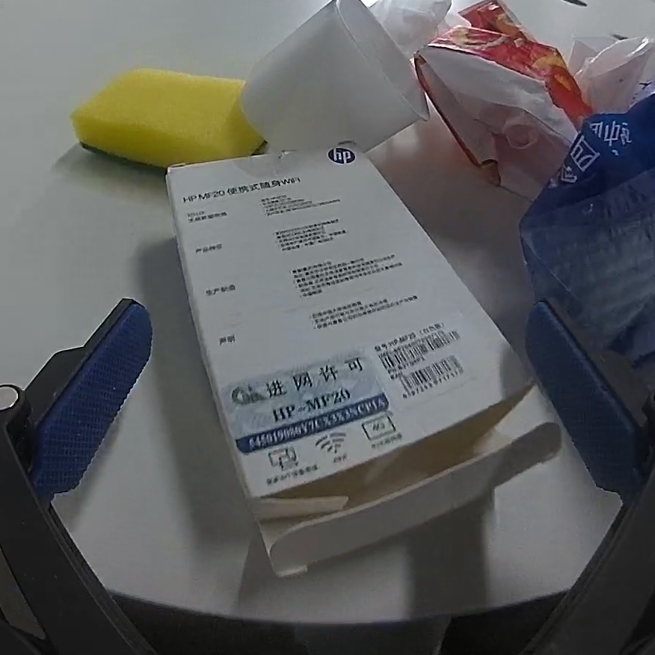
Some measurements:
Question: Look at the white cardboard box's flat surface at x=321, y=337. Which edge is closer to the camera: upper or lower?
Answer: lower

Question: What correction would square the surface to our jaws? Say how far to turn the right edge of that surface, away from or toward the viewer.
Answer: turn it 4° toward the viewer

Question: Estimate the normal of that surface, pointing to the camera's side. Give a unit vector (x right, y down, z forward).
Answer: [0.08, -0.56, -0.82]

